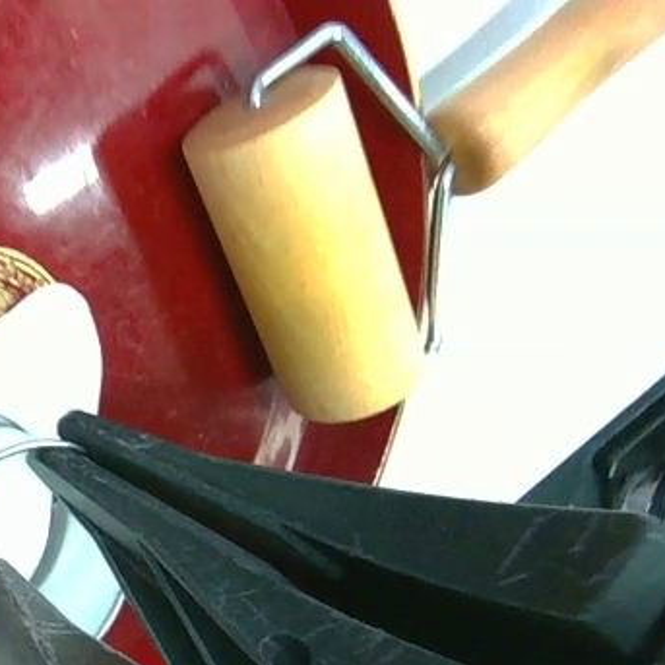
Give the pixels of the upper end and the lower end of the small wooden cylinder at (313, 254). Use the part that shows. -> (259, 87) and (364, 417)
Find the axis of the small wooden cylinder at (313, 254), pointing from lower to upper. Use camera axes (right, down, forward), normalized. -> x=-0.27, y=-0.84, z=-0.48
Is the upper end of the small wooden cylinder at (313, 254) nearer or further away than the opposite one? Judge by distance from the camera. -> Nearer.
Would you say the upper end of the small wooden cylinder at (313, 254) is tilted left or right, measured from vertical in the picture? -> Left.
